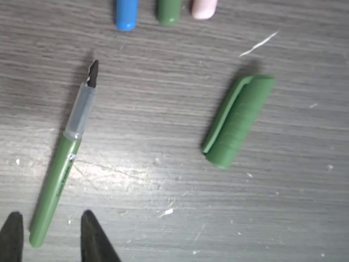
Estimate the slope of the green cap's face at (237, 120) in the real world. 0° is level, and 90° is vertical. 34°
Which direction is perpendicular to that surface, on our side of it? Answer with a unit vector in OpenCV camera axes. (0.03, 0.20, -0.98)
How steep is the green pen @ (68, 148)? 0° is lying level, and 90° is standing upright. 2°
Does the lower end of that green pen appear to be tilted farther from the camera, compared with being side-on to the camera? yes
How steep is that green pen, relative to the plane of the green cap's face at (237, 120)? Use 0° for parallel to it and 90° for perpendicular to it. 2°
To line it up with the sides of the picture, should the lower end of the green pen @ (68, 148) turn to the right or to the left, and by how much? turn it 19° to the right
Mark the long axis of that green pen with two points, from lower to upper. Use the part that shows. (33, 247) and (98, 60)
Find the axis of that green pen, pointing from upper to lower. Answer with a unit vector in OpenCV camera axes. (-0.42, 0.88, 0.20)
